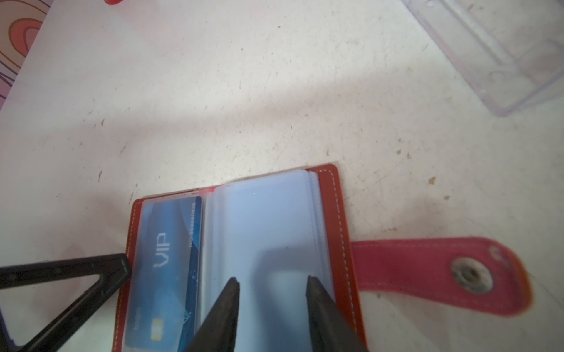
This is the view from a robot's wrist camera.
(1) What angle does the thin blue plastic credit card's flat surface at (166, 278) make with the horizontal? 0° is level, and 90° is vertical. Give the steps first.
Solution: Normal (right, down, forward): x=-0.28, y=-0.27, z=-0.92
Up: x=-0.28, y=-0.29, z=-0.91
Result: 1°
